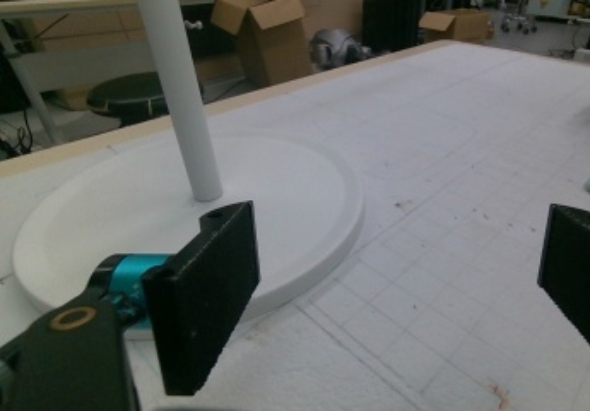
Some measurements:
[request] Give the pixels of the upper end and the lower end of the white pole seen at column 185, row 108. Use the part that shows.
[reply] column 155, row 0 and column 211, row 200
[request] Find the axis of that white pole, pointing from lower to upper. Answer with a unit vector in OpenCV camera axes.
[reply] (-0.10, -0.82, -0.56)
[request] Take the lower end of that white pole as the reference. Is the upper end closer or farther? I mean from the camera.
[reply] Closer
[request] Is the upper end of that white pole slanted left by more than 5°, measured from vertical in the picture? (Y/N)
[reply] Y
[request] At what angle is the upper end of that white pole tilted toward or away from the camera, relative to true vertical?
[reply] Away by 1°
